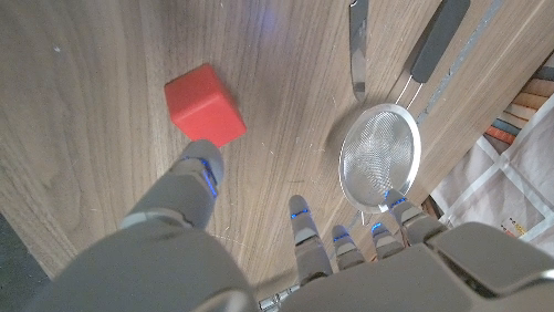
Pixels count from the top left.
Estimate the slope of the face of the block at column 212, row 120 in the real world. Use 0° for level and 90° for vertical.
6°
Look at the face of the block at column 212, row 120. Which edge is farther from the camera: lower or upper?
lower
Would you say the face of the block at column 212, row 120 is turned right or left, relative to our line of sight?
right
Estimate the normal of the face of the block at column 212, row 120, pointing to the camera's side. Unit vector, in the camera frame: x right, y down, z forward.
(0.35, 0.59, -0.73)
